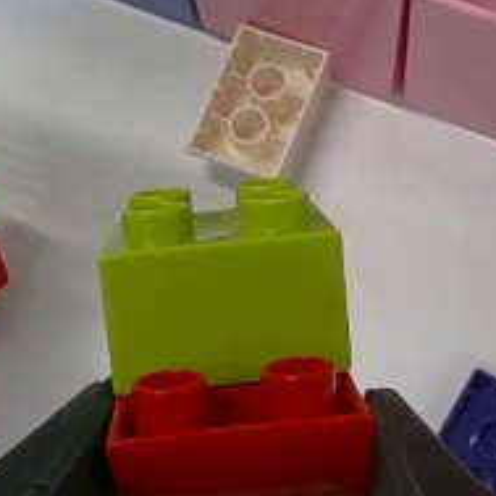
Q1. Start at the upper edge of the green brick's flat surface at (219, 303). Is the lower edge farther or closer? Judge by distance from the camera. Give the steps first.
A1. Normal (right, down, forward): (0.04, 0.10, -0.99)
Result: Farther

